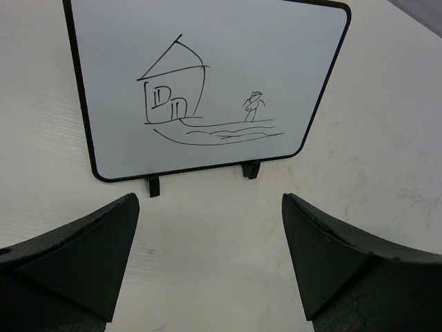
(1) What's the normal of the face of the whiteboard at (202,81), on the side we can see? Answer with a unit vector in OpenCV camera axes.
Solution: (0.38, 0.58, -0.72)
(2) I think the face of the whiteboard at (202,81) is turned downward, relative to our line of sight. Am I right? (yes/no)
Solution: yes
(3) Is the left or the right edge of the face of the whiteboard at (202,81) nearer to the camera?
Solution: left
